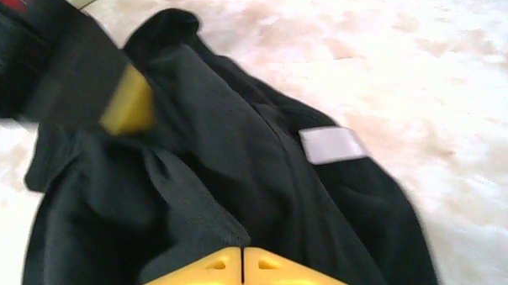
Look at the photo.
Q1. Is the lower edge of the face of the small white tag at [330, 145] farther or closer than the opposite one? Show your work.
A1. Normal (right, down, forward): x=0.07, y=-0.66, z=-0.74
Result: Closer.

